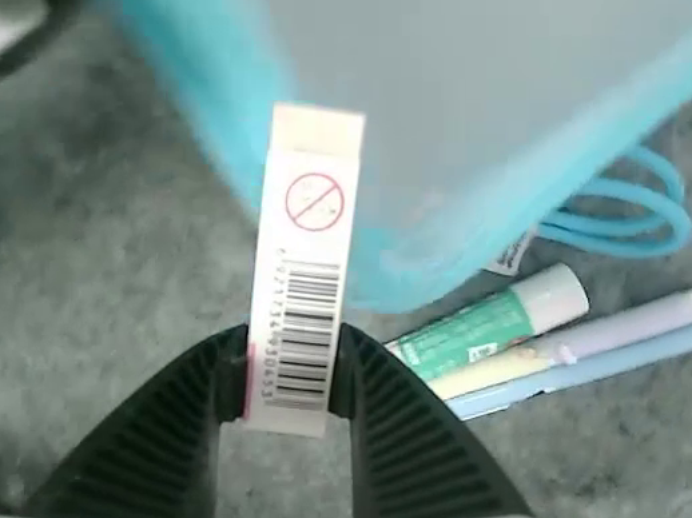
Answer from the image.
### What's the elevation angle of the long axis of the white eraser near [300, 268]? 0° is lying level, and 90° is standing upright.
3 degrees

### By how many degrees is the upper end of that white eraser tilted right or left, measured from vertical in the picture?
8 degrees right

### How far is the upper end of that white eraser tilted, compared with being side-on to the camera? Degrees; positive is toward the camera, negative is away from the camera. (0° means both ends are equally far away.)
16

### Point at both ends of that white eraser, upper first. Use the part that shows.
[324, 108] and [276, 432]

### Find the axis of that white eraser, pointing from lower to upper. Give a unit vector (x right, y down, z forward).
[0.16, -0.96, -0.23]

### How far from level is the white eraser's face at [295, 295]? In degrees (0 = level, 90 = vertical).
3 degrees

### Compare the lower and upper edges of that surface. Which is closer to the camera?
The upper edge

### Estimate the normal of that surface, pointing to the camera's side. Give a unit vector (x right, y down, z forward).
[0.05, 0.25, -0.97]

